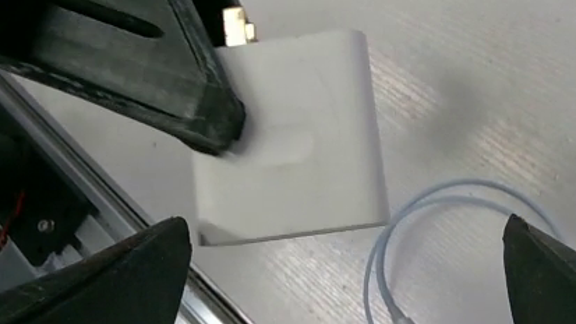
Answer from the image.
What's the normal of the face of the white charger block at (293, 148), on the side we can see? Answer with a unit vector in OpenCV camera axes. [-0.21, -0.13, -0.97]
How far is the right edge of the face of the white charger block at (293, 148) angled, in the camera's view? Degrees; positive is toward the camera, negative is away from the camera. 12
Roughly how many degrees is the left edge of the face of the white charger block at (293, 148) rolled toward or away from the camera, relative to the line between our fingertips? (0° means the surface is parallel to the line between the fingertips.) 4° away.
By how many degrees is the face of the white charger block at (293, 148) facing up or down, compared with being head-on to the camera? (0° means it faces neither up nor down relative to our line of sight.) 9° up.
